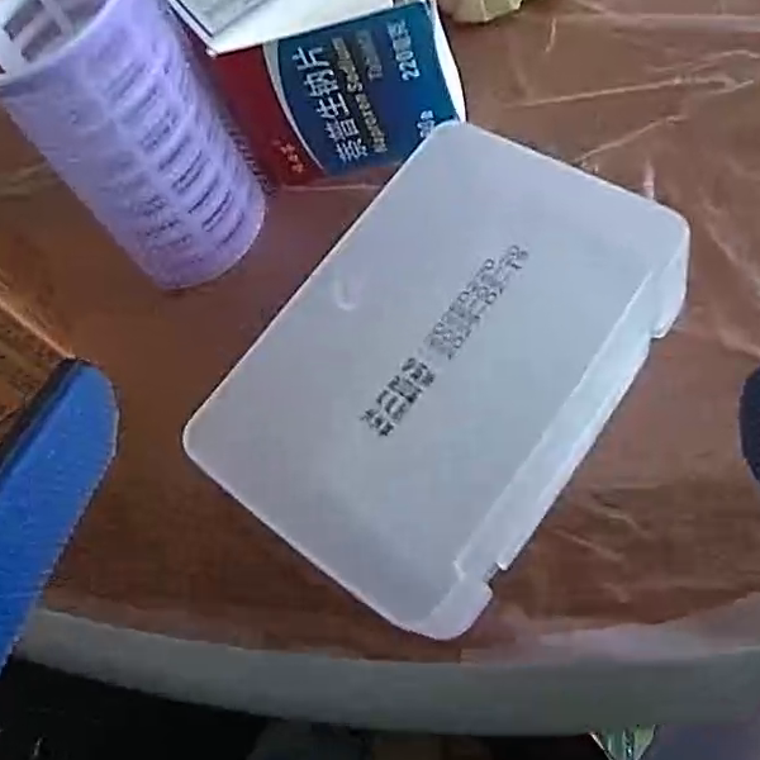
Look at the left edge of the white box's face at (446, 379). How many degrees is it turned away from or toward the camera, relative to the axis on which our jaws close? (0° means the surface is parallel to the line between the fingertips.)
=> away from the camera by 12 degrees
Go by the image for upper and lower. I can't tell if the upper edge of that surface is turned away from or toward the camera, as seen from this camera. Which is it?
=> away from the camera
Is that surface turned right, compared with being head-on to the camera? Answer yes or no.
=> no
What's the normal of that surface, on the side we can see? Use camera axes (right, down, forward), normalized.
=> (-0.26, -0.35, -0.90)
